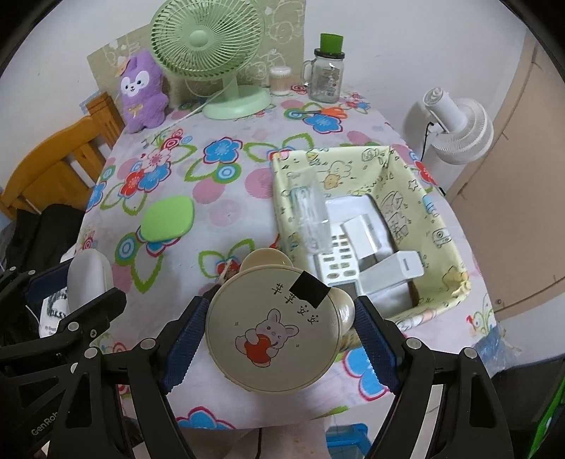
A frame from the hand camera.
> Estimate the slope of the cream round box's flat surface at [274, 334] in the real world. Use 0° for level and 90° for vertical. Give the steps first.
Normal (right, down, forward): [-0.01, -0.25, -0.97]
Up: [-0.01, -0.51, -0.86]
Result: 16 degrees.
